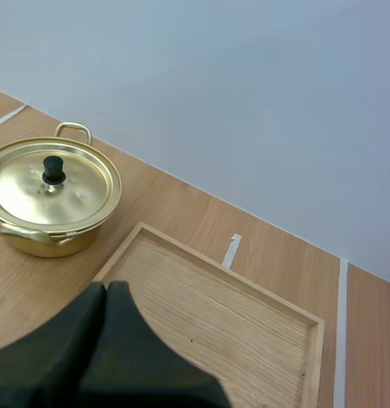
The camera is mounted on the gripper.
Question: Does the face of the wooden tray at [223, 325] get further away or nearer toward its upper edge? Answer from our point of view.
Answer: further away

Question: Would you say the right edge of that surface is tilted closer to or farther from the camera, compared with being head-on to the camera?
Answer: farther

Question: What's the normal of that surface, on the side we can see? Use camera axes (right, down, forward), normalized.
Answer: (0.30, -0.69, -0.66)

